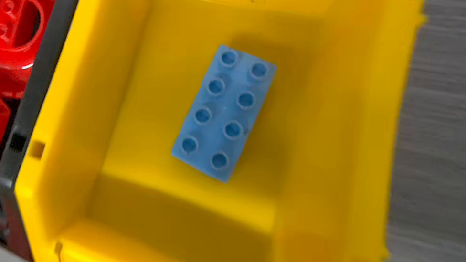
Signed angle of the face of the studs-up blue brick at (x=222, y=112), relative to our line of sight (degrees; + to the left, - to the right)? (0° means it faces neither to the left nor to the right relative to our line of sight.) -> -6
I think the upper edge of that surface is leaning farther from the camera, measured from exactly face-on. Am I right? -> yes
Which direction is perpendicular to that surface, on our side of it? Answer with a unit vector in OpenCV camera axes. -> (0.14, -0.15, -0.98)
